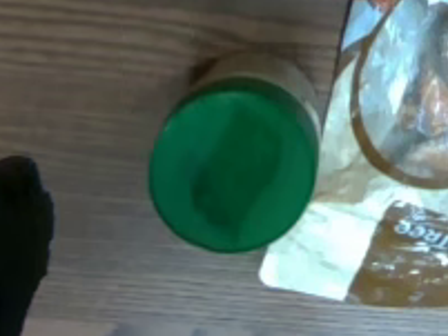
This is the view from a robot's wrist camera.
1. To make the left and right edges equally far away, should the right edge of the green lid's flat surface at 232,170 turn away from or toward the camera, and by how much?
Turn it away from the camera by 7°.
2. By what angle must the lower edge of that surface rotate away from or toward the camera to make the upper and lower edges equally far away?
Turn it toward the camera by 19°.
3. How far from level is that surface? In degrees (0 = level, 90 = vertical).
0°.
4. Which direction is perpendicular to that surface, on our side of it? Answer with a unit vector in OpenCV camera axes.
(-0.13, 0.32, -0.94)
